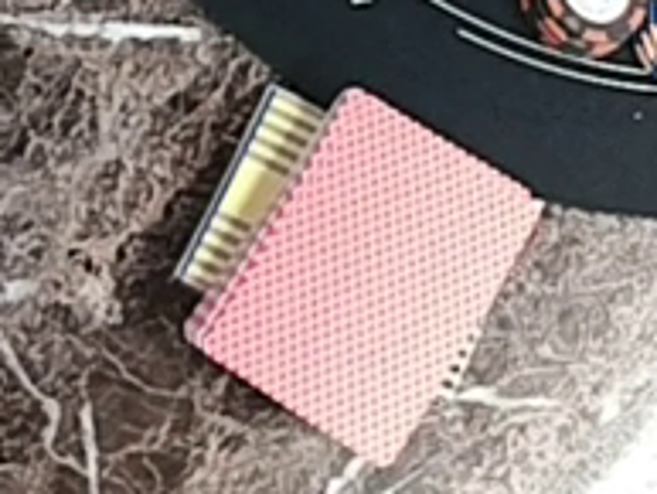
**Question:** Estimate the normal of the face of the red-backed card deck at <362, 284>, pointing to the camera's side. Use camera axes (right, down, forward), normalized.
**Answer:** x=0.22, y=-0.13, z=-0.97

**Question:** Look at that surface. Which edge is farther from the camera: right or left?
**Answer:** right

